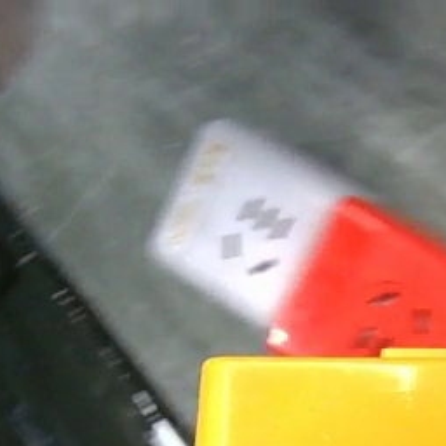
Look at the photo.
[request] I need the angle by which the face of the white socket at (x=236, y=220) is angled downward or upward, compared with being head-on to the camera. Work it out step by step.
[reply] Normal (right, down, forward): [-0.49, -0.08, -0.87]
Result: 6 degrees up.
